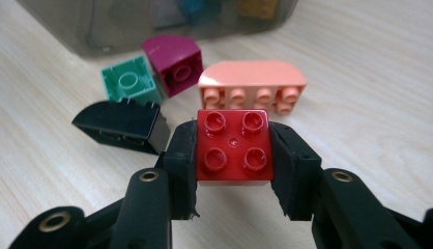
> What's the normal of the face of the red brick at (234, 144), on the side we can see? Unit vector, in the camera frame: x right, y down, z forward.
x=-0.02, y=-0.41, z=-0.91
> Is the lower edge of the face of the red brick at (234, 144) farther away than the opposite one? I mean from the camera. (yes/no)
No.
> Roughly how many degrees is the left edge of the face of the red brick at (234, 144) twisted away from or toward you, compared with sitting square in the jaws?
2° away.
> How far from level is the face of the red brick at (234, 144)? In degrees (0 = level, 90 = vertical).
3°.
